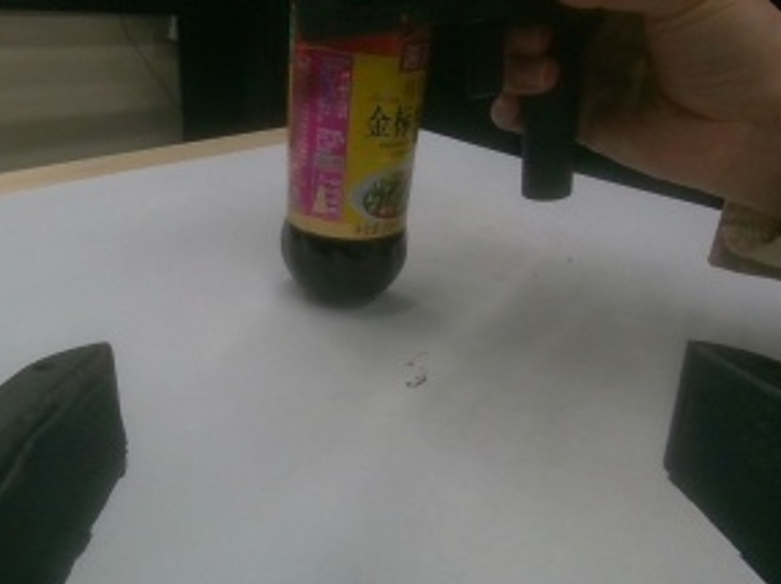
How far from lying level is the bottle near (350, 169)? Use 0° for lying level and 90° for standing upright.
86 degrees
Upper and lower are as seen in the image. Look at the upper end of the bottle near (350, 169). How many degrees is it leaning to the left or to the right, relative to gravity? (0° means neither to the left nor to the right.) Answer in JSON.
{"direction": "left", "degrees": 4}
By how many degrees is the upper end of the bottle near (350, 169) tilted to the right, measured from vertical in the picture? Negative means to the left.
3
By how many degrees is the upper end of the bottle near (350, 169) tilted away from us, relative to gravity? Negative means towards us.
1
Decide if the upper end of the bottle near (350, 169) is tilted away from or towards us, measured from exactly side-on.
Towards
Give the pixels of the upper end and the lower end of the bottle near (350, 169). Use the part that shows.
(357, 16) and (343, 305)
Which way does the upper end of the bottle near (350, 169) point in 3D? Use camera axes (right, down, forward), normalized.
[0.08, -0.89, -0.45]
